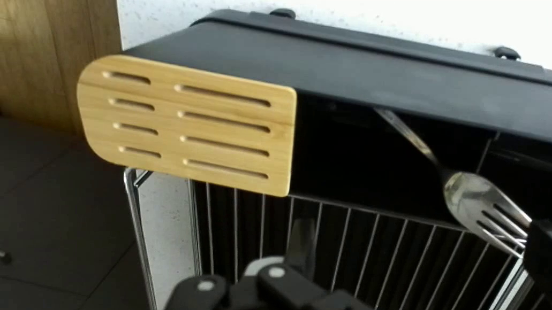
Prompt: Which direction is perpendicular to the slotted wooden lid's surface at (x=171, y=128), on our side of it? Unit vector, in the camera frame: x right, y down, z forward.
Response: x=-0.27, y=0.45, z=-0.85

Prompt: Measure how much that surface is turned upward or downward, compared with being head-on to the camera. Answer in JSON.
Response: {"direction": "down", "degrees": 28}

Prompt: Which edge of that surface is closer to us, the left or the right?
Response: The right edge.

